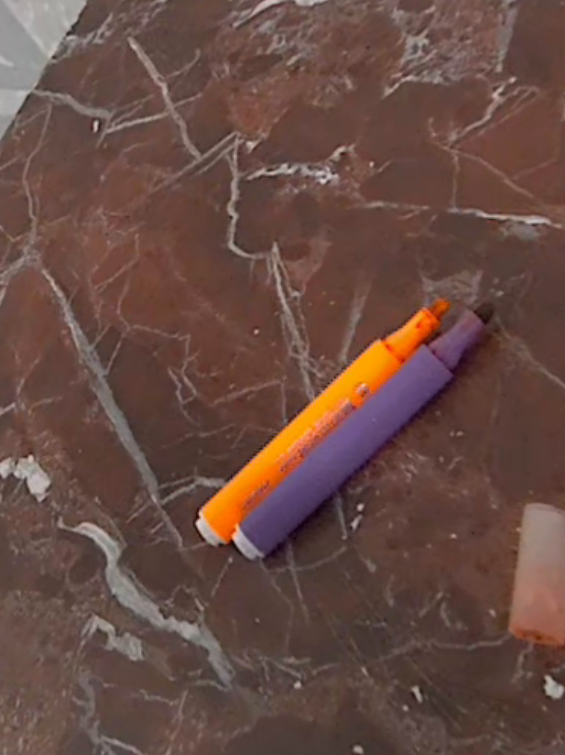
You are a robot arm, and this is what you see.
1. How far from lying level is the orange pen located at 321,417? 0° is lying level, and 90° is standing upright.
1 degree
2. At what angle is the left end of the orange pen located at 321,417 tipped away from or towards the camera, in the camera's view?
7 degrees away
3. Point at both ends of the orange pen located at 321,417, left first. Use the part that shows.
200,532 and 444,300
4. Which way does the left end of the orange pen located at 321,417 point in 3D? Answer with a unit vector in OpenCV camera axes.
[-0.73, 0.67, 0.13]
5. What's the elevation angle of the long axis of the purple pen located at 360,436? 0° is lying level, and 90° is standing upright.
1 degree
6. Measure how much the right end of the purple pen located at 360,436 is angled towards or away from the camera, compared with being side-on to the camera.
6 degrees towards
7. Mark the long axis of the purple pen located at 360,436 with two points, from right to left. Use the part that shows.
484,318 and 239,550
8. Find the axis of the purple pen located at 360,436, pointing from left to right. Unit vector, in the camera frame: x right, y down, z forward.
[0.73, -0.68, -0.12]
